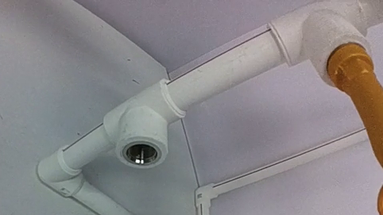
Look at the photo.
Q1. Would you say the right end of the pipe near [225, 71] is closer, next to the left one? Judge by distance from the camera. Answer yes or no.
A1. Yes

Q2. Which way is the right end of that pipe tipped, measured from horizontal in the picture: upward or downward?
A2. Up

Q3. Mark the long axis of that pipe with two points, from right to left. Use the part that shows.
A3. [279, 45] and [172, 100]

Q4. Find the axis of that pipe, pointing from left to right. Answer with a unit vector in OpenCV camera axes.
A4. x=0.84, y=-0.44, z=-0.32

